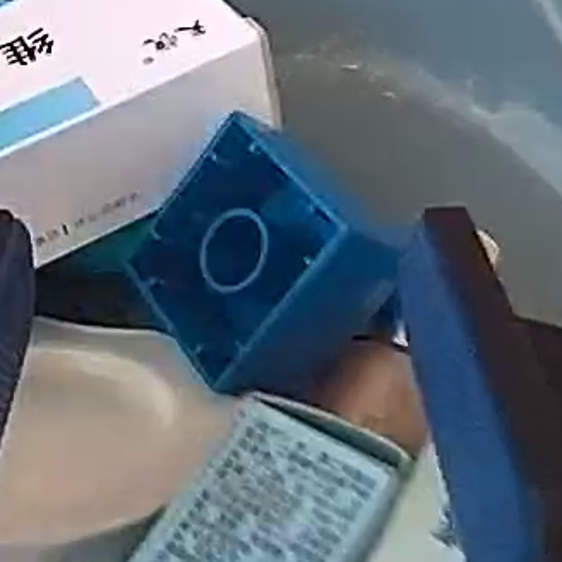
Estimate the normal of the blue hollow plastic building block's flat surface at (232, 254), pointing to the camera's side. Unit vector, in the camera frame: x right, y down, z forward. (-0.51, -0.22, -0.83)
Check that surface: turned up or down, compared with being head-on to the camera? up
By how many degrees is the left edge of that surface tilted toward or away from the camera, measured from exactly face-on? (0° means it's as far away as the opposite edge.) away from the camera by 35°
